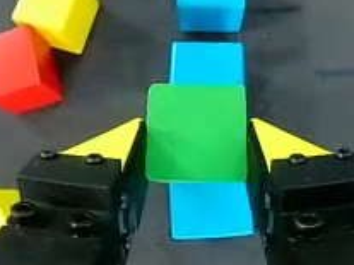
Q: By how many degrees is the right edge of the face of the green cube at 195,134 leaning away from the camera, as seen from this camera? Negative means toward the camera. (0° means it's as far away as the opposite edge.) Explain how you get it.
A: Normal (right, down, forward): [-0.07, -0.14, -0.99]
Result: -1
